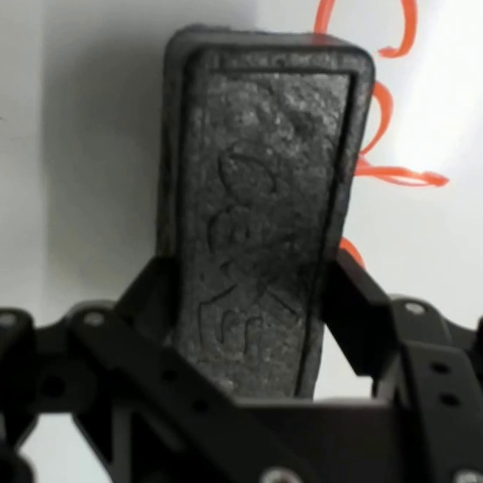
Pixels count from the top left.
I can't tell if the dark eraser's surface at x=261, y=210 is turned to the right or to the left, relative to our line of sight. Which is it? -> right
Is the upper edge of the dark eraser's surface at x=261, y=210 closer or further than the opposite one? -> closer
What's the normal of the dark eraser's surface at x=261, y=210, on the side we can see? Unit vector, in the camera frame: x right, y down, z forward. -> x=0.21, y=0.37, z=-0.90
